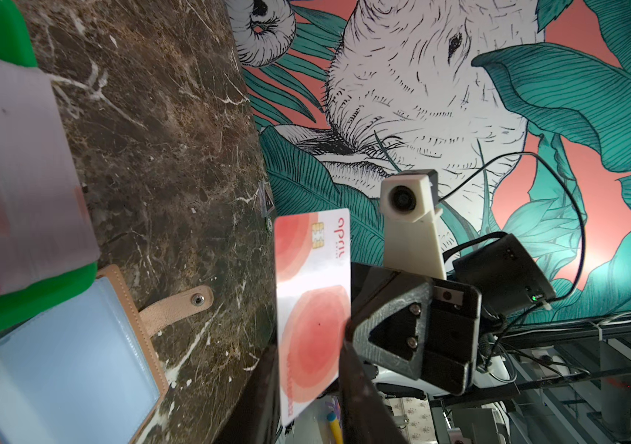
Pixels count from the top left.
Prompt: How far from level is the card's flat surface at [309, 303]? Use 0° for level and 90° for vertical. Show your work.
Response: Normal (right, down, forward): x=0.63, y=0.09, z=-0.77
Up: x=0.97, y=-0.20, z=-0.15
Result: 45°

